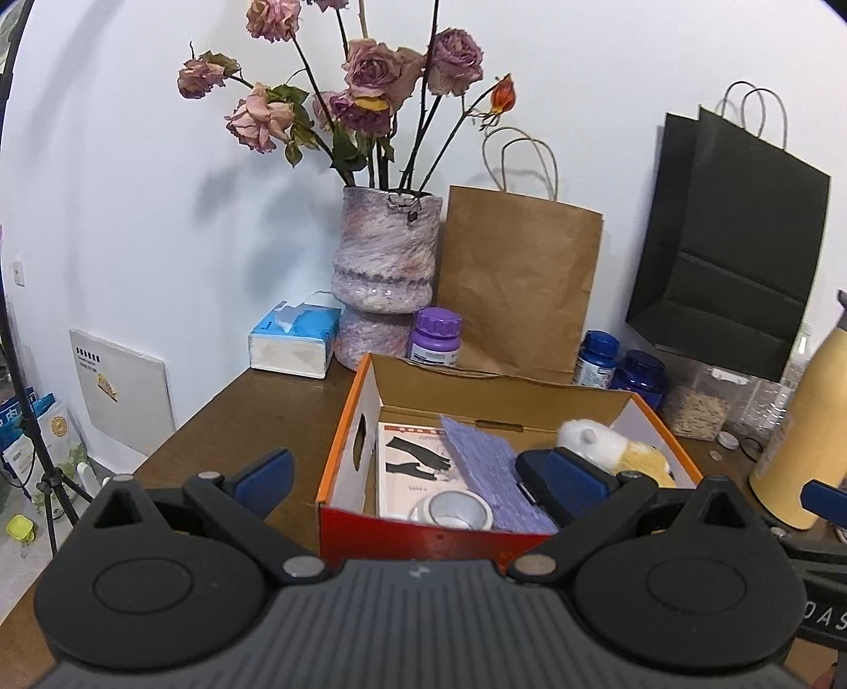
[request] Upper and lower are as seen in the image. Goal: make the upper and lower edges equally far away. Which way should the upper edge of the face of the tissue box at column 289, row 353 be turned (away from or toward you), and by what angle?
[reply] Turn it 25° away from me.
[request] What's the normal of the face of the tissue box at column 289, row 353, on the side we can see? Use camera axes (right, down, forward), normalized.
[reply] x=0.06, y=0.38, z=-0.92
